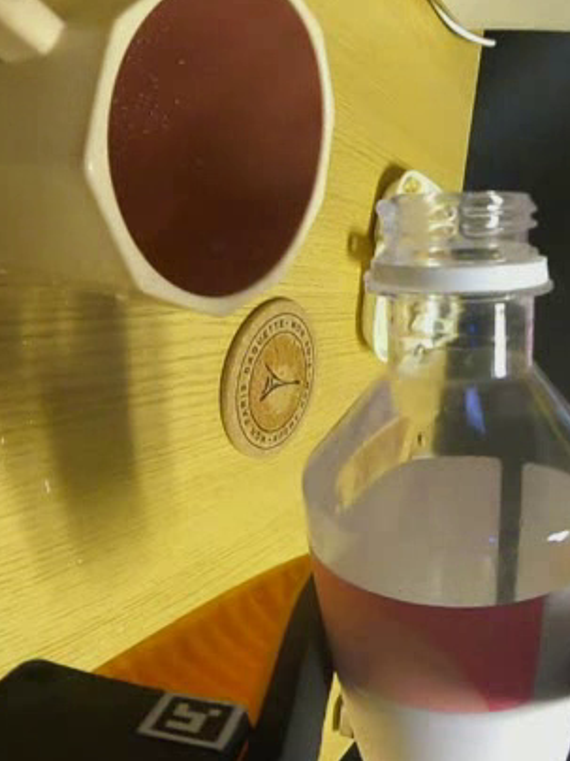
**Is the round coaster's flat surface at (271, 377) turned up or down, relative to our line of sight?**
Down.

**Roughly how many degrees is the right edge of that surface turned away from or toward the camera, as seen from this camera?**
54° away from the camera.

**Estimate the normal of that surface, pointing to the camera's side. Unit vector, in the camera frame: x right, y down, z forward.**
(0.81, 0.11, -0.57)

